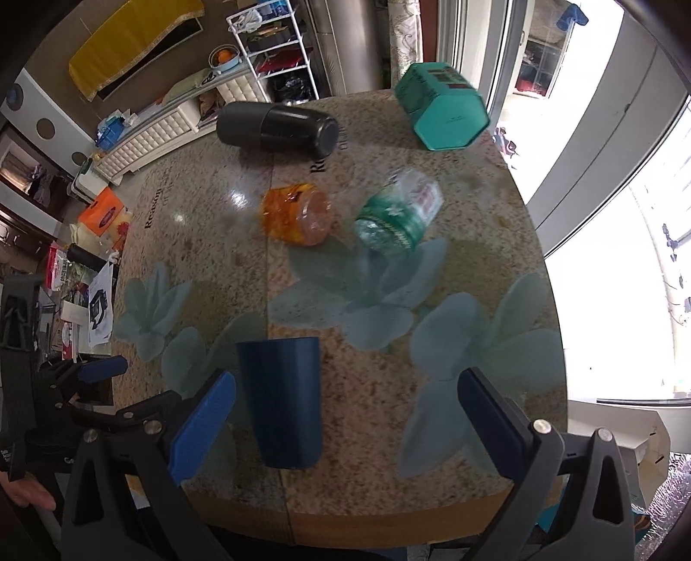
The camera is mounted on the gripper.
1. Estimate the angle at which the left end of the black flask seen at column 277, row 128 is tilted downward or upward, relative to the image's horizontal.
8 degrees upward.
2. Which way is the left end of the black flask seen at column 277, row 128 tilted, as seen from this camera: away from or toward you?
Away from me.
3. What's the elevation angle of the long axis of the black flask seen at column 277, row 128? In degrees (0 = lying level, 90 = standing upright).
6 degrees.
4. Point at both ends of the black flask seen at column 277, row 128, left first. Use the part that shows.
column 215, row 123 and column 337, row 140
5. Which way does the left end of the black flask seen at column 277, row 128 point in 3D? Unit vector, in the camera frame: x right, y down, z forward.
(-0.92, -0.36, 0.15)
